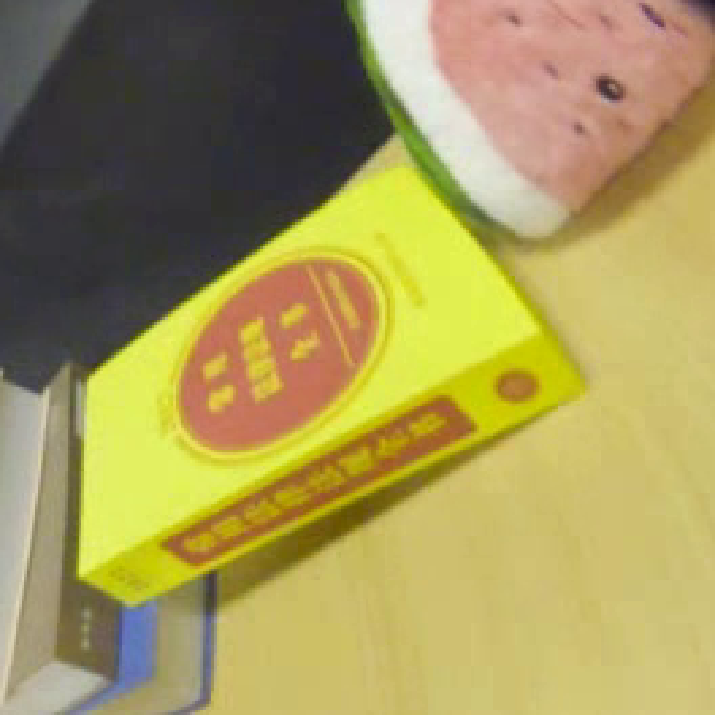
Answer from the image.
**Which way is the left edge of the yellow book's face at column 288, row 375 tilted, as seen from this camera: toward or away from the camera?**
away from the camera

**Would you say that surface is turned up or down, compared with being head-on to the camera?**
up

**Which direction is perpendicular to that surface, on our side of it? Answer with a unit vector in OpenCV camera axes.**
(-0.56, -0.59, -0.58)

